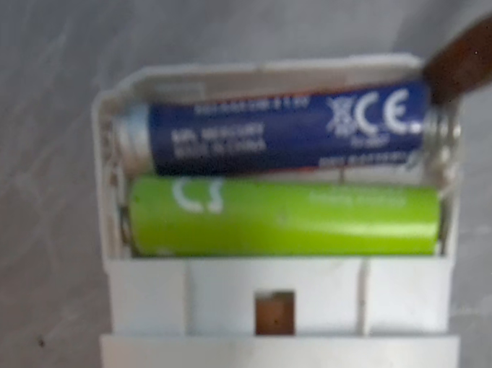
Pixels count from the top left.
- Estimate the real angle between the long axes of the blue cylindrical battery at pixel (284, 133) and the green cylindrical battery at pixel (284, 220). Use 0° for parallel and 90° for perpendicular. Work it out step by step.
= Ends: right (456, 116); left (117, 150)
Axis, left to right (right, down, forward): [0.99, -0.09, -0.15]
Other ends: right (440, 222); left (128, 217)
Other axis, left to right: [0.99, 0.00, -0.10]
Result: 6°
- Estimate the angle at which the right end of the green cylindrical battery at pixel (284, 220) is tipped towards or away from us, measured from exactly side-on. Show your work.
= Ends: right (440, 222); left (128, 217)
Axis, left to right (right, down, forward): [0.99, 0.00, -0.10]
Result: 2° towards
